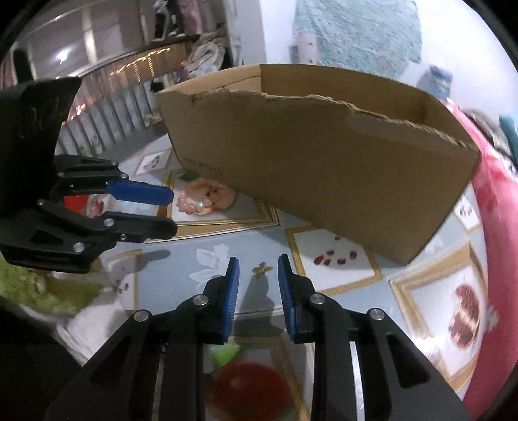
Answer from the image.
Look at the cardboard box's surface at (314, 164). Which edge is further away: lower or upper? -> lower
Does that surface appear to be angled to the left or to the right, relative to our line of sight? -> left
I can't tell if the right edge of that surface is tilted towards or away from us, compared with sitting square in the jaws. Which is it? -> towards
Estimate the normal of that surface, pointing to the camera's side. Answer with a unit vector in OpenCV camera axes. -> [-0.58, 0.65, -0.50]
